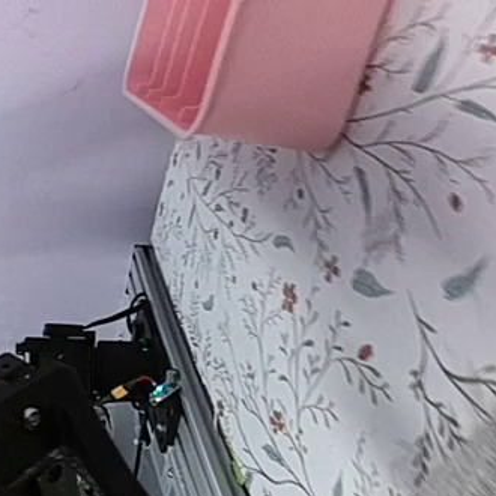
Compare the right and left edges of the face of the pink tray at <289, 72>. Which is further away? The right edge.
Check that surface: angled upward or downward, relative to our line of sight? Downward.
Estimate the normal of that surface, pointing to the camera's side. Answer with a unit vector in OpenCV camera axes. x=0.44, y=0.40, z=-0.80
